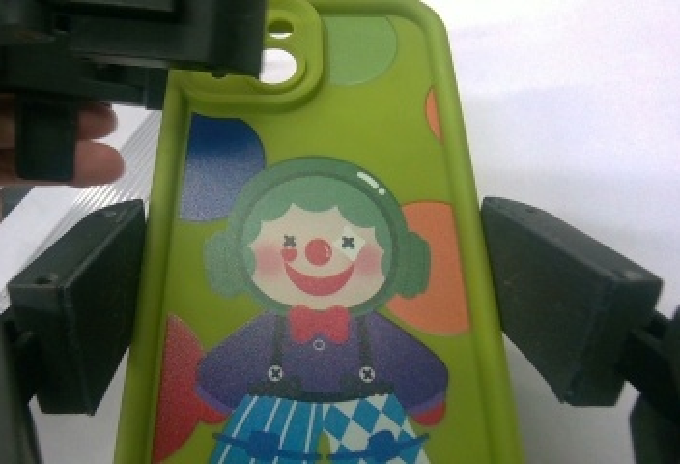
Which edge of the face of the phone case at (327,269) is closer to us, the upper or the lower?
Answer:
The lower edge.
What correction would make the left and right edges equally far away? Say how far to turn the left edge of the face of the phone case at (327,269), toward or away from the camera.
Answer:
Turn it away from the camera by 5°.
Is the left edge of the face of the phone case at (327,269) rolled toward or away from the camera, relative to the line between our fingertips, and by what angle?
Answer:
Away from the camera by 1°.
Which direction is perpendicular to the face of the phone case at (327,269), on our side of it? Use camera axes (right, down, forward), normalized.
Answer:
(0.11, -0.38, -0.92)
